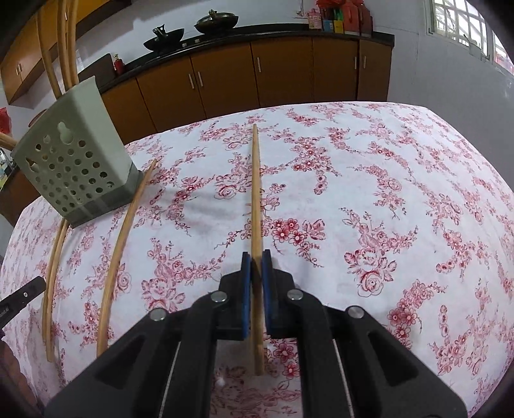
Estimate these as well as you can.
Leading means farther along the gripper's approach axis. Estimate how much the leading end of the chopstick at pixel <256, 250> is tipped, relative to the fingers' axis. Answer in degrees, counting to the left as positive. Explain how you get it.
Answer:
Ends: upper <255, 123>; lower <258, 375>
Axis, lower to upper (right, down, forward): x=-0.01, y=-0.76, z=0.65
Fingers: x=-0.01, y=-0.25, z=0.97
Result: 1
